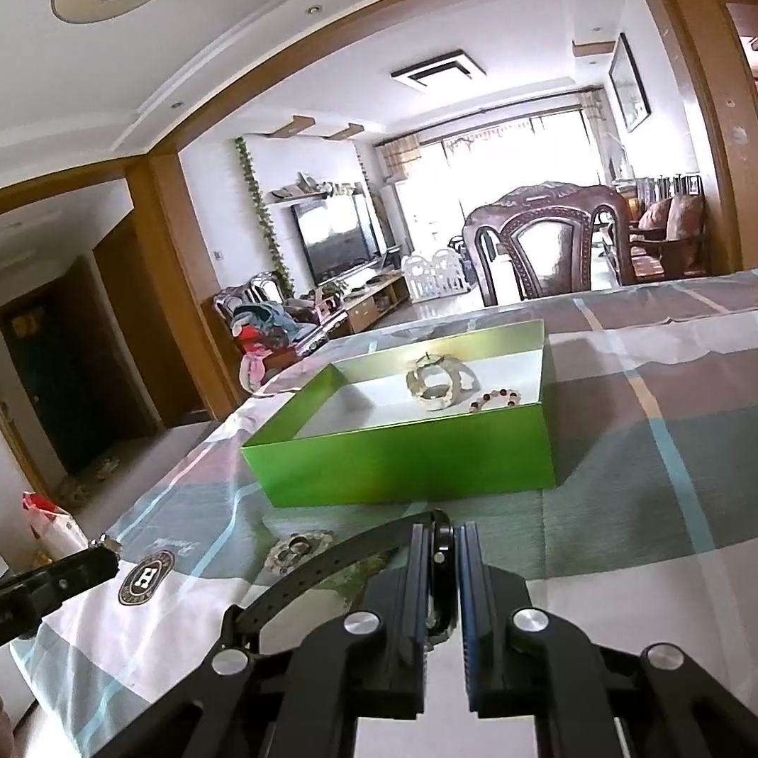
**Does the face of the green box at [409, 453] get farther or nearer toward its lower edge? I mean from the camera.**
farther

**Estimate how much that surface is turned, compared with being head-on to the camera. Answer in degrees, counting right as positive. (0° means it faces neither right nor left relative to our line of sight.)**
-19

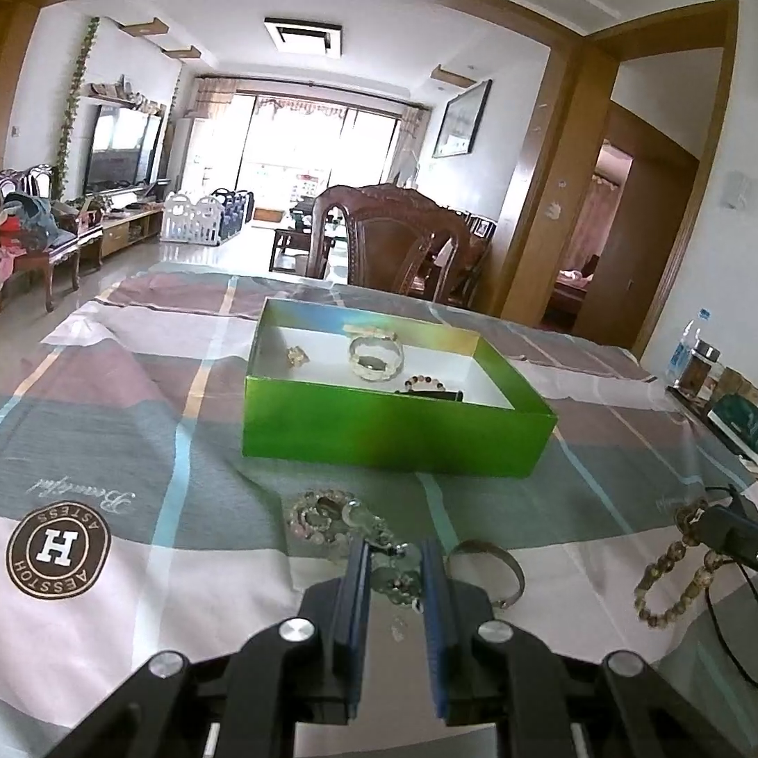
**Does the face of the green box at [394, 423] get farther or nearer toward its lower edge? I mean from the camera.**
farther

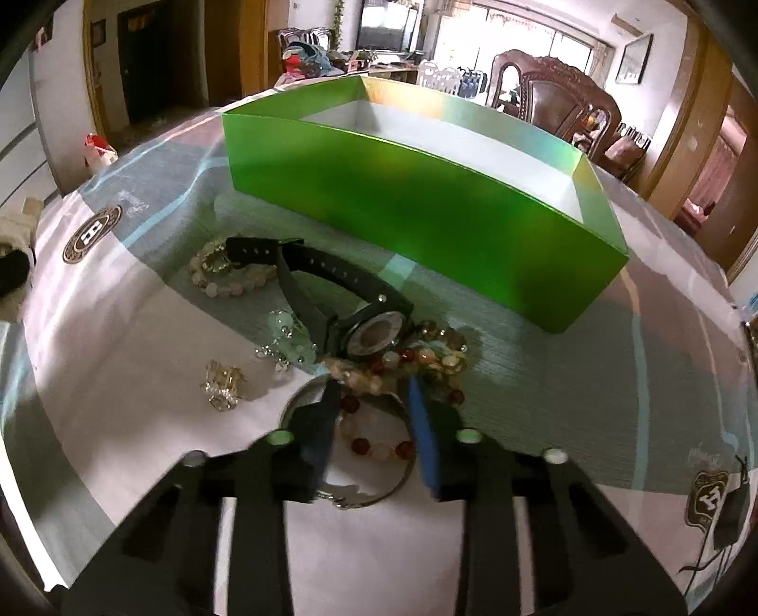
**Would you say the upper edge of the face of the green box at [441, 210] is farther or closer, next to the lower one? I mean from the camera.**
closer

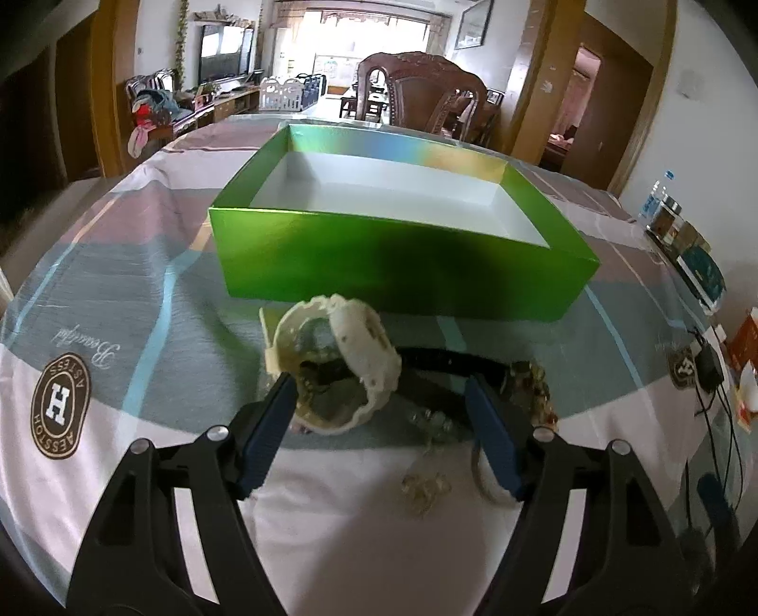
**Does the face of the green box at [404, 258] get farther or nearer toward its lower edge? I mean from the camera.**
farther

